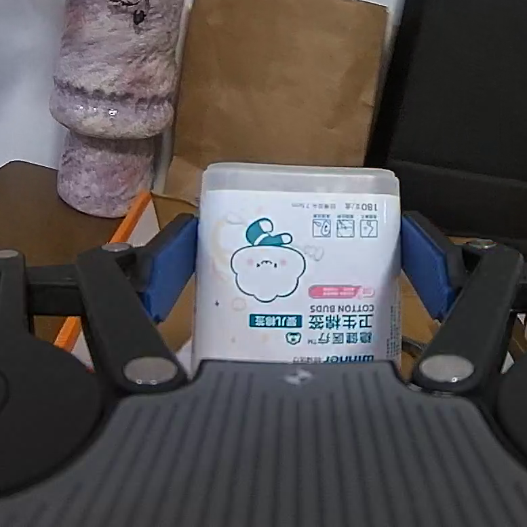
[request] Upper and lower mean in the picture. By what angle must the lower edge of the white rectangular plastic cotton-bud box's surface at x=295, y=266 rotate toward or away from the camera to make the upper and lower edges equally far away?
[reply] Turn it toward the camera by 3°.
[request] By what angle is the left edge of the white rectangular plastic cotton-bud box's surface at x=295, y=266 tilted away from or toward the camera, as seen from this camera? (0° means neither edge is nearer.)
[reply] Toward the camera by 3°.
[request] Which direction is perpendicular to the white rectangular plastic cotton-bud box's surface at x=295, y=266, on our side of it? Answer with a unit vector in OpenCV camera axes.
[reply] [-0.01, 0.05, -1.00]
